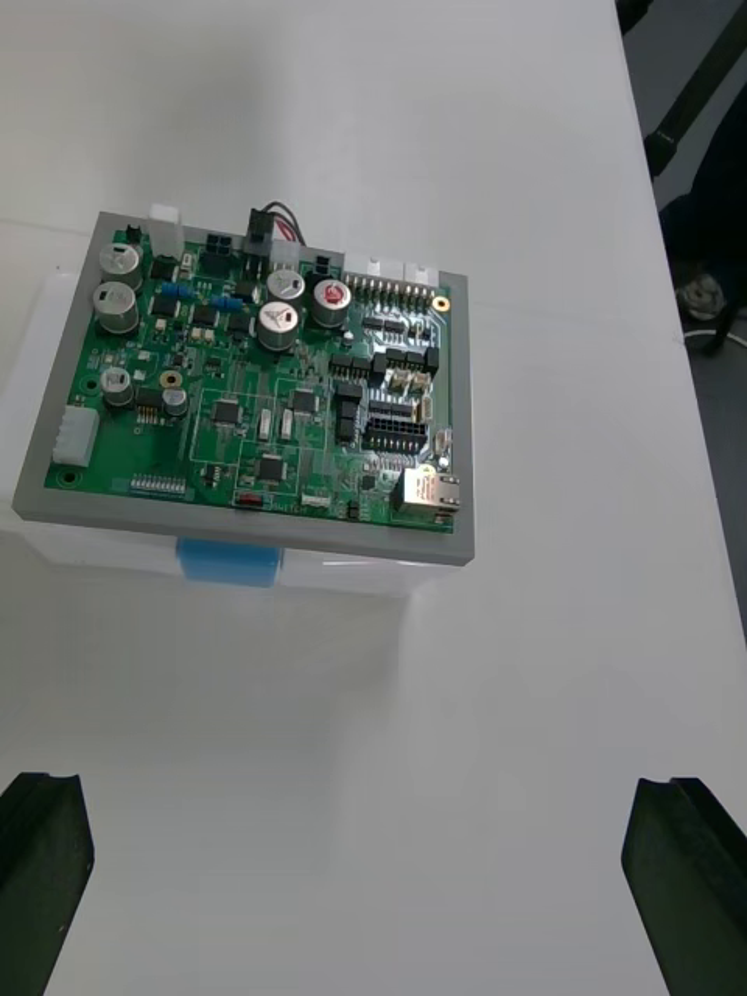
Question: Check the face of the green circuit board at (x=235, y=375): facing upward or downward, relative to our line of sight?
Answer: Up.

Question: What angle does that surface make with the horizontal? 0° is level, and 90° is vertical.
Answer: 1°.

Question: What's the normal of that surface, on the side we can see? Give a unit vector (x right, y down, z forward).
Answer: x=0.19, y=-0.38, z=-0.91

